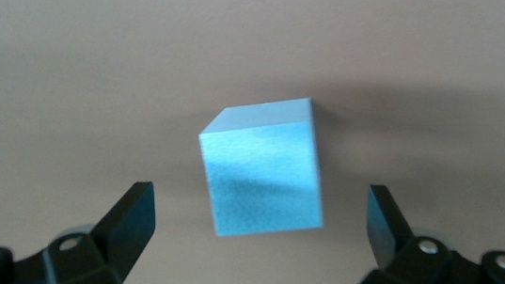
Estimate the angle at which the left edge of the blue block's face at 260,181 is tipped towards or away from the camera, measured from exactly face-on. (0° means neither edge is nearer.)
Away from the camera by 9 degrees.

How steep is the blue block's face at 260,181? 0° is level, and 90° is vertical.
3 degrees.

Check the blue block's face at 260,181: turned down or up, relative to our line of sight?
Down.

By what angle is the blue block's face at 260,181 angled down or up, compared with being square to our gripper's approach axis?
Up by 3 degrees.

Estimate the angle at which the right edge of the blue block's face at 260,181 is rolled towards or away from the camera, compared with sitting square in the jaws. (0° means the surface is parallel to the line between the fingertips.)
Towards the camera by 5 degrees.

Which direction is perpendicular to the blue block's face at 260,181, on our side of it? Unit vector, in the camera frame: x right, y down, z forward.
x=-0.17, y=0.28, z=-0.94

